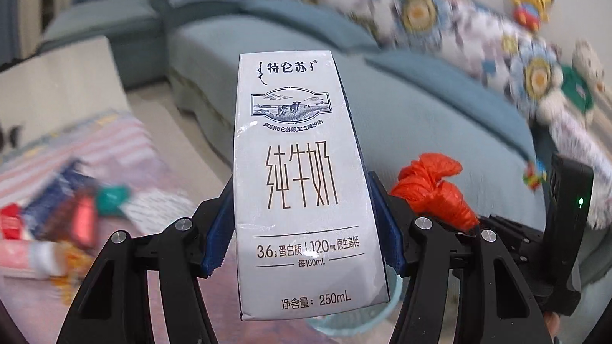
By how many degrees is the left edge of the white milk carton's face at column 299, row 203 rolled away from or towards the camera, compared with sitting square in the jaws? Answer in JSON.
{"direction": "towards", "degrees": 3}

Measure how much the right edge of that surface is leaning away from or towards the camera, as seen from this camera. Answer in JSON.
{"direction": "away", "degrees": 3}

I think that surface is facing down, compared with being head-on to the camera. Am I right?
Nope.

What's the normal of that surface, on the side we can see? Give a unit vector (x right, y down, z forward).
(0.07, -0.32, -0.94)

